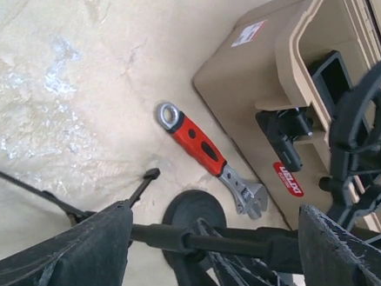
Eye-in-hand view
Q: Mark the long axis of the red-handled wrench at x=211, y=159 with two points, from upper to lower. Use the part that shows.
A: x=159, y=106 and x=264, y=212
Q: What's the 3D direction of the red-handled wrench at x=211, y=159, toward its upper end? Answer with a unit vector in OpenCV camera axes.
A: x=-0.60, y=-0.60, z=-0.53
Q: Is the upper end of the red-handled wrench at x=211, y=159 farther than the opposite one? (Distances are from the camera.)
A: no
